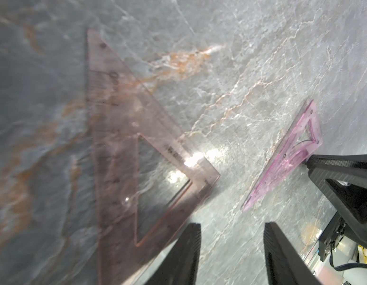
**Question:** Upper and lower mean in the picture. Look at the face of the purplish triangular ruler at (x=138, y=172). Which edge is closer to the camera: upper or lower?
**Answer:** the upper edge

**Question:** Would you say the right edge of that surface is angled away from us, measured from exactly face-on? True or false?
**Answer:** true

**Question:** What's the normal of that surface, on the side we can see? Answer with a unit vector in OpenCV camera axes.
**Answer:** x=0.37, y=0.24, z=-0.90

